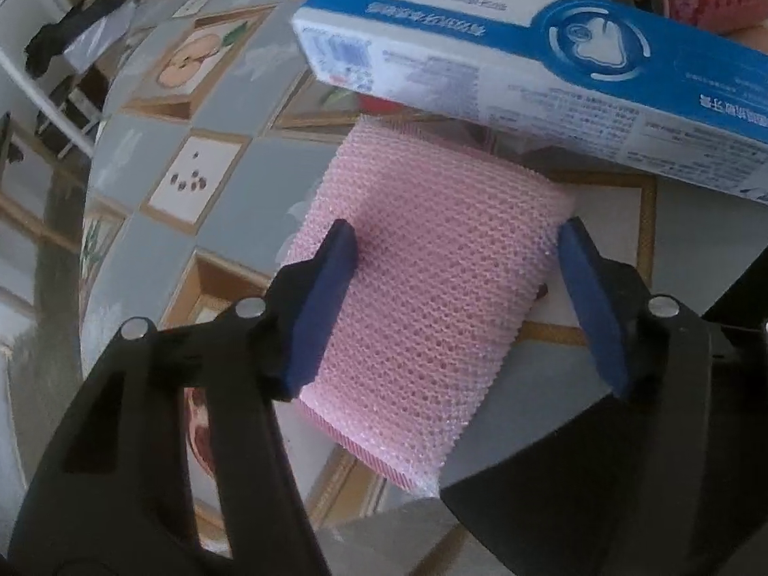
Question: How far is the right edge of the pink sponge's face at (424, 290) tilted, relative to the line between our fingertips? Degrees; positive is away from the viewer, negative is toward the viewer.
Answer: -11

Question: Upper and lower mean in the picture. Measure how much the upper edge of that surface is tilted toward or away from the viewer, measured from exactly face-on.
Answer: Away from the viewer by 4 deg

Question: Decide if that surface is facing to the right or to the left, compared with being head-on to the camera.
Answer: To the left

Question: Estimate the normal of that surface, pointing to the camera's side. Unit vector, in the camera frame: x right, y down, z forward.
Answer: [-0.35, -0.08, -0.93]

